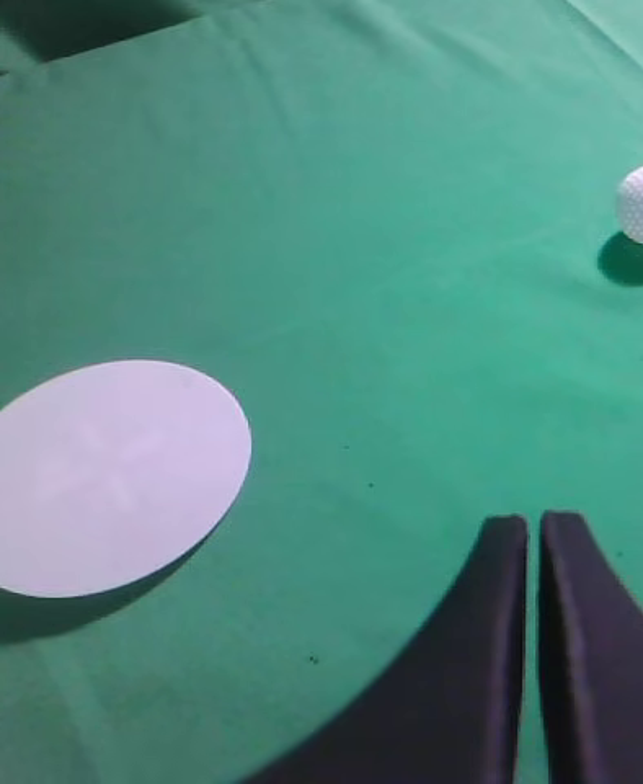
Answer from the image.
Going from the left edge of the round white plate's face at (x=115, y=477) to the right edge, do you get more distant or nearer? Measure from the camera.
nearer

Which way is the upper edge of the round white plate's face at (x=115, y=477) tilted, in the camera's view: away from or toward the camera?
away

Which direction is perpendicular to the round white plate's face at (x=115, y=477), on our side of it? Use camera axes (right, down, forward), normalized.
x=-0.18, y=-0.62, z=-0.76

